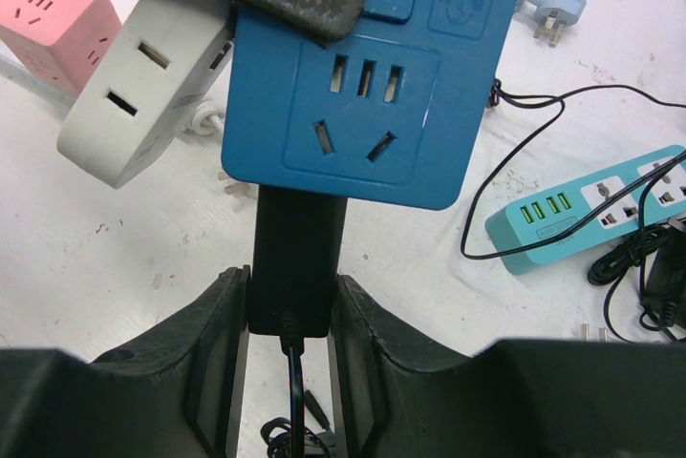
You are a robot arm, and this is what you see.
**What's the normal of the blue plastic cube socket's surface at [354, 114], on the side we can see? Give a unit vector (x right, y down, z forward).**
(0.13, 0.35, -0.93)

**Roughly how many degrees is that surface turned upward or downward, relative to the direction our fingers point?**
29 degrees up.

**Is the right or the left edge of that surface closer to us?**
Left.

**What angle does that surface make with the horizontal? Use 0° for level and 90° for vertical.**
39 degrees.

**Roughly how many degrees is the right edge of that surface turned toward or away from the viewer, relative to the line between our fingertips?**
1 degree away.

